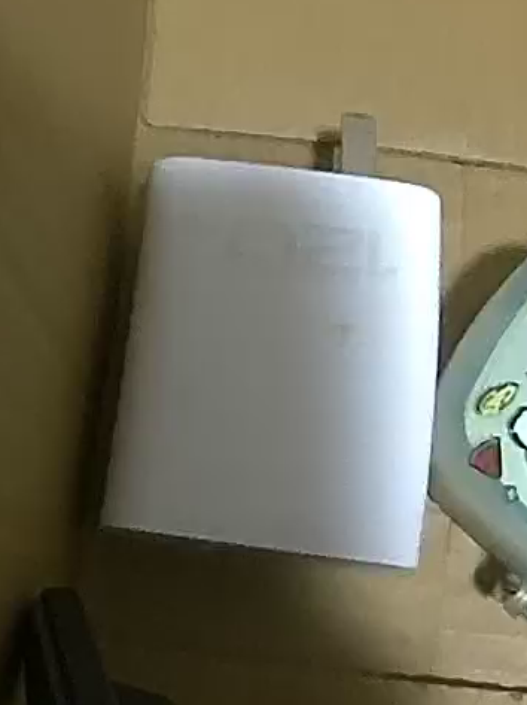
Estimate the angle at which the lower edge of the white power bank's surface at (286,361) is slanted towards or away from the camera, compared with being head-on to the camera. towards by 12°
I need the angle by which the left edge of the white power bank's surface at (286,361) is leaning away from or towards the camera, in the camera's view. towards by 5°
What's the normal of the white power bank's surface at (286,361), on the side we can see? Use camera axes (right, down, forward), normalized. (0.06, -0.22, -0.97)
